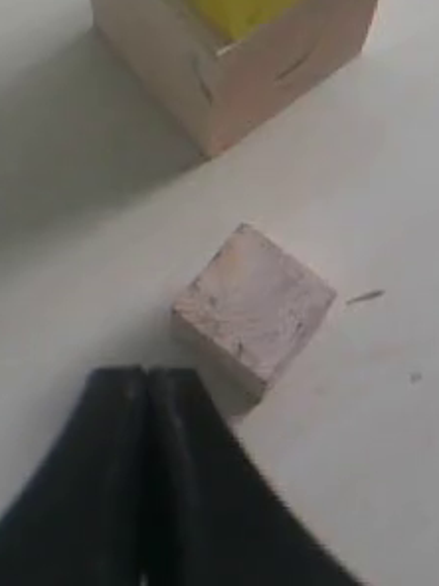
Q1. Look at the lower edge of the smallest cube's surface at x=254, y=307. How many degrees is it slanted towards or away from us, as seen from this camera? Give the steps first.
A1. Normal (right, down, forward): [0.03, -0.28, -0.96]
Result: towards us by 15°

